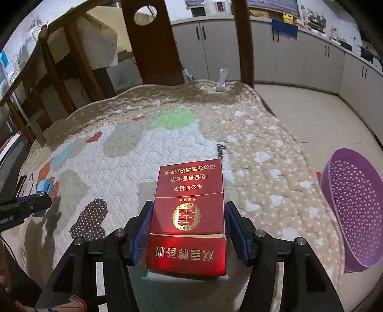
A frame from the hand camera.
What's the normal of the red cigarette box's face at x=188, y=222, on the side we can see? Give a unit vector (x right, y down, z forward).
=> x=-0.24, y=-0.62, z=-0.75
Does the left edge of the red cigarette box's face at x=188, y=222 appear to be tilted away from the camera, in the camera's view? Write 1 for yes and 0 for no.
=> 1
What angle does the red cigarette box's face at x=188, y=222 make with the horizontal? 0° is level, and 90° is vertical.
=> 7°
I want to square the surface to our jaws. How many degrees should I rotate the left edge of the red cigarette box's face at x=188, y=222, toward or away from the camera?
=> turn it toward the camera by 15°
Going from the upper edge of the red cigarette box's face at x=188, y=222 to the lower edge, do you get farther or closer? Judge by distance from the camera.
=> closer
